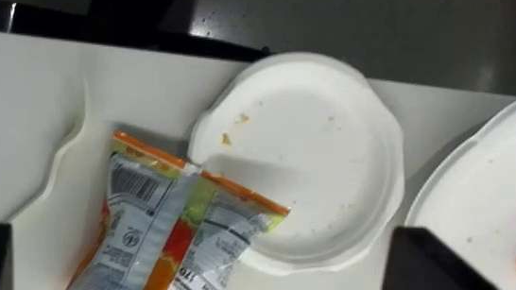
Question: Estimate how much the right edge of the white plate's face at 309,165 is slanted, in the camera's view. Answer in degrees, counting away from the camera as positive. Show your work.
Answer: Normal (right, down, forward): [0.27, -0.08, -0.96]
Result: 19

